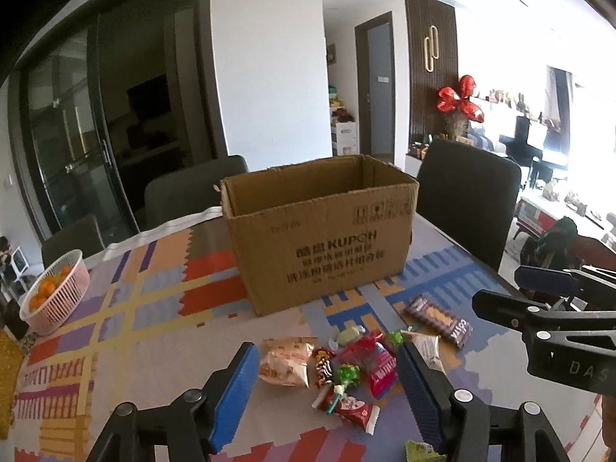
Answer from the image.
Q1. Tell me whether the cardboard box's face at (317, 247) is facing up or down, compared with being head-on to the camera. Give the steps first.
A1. Normal (right, down, forward): (0.29, 0.49, -0.82)
Result: down

